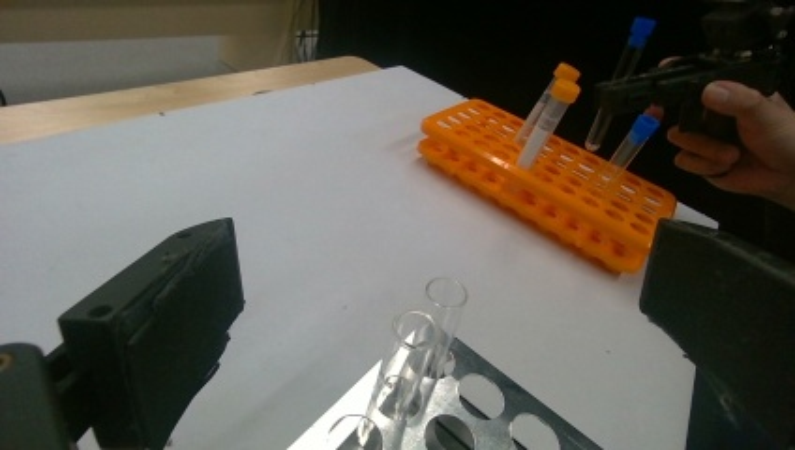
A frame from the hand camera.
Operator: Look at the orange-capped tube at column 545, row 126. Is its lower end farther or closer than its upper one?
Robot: farther
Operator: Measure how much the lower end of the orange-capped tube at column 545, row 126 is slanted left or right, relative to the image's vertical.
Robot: 29° left
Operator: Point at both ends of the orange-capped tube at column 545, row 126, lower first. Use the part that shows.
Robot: column 521, row 167 and column 570, row 81
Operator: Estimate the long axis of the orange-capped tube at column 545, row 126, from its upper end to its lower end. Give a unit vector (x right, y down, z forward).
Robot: [-0.25, 0.70, 0.66]
